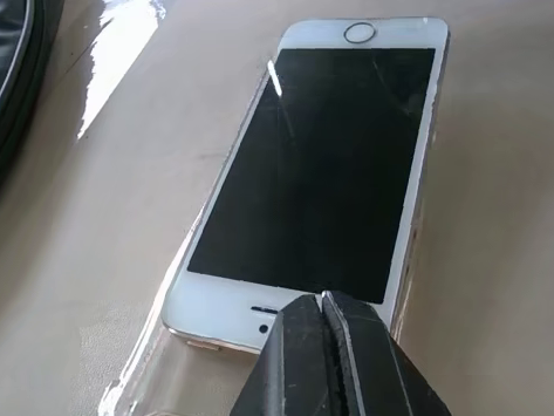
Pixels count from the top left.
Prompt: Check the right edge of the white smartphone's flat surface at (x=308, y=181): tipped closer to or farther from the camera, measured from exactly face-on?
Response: closer

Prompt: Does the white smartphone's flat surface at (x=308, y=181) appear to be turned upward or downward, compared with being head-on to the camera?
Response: up

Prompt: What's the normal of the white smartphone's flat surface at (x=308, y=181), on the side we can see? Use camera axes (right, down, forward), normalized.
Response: (-0.22, -0.60, -0.77)

